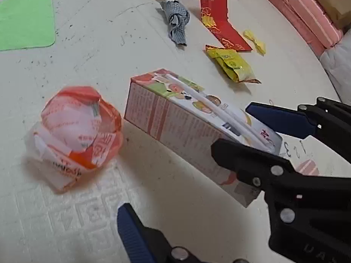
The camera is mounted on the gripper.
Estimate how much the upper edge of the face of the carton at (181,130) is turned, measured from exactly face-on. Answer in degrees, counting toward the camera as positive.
23
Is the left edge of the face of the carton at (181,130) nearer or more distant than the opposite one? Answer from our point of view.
More distant
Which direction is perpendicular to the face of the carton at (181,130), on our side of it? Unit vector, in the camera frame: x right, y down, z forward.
x=-0.52, y=0.34, z=-0.78
